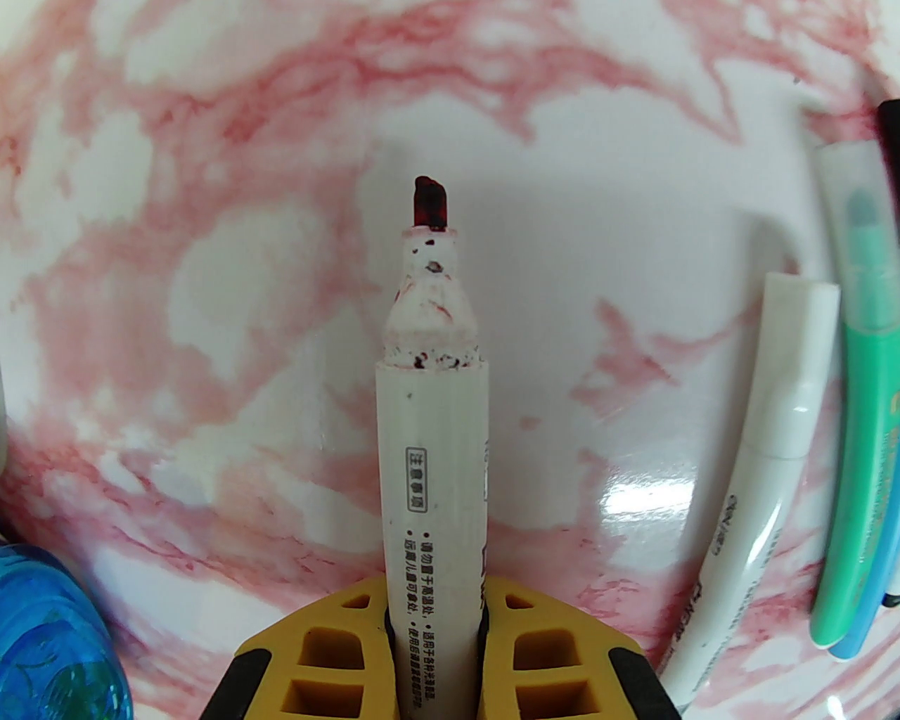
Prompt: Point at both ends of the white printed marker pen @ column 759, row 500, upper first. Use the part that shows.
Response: column 804, row 278 and column 661, row 703

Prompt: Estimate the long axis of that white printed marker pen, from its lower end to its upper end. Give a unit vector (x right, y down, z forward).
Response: [0.03, -0.97, -0.25]

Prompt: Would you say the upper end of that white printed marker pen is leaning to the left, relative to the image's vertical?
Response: no

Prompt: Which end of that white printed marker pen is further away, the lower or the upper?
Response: lower

